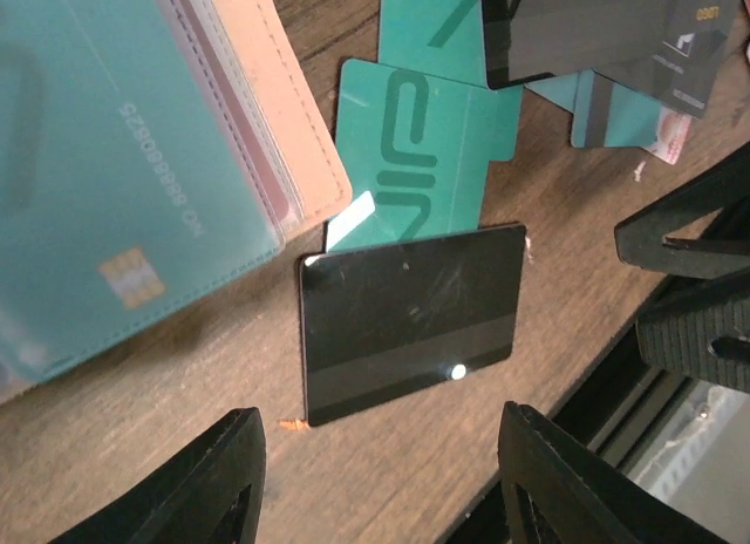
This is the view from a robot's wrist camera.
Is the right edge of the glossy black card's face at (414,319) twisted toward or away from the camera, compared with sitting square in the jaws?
Away.
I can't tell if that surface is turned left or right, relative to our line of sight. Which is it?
Right.
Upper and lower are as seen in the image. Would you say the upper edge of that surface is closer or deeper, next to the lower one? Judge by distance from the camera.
Closer.
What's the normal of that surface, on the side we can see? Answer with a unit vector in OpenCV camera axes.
x=0.52, y=0.28, z=-0.81
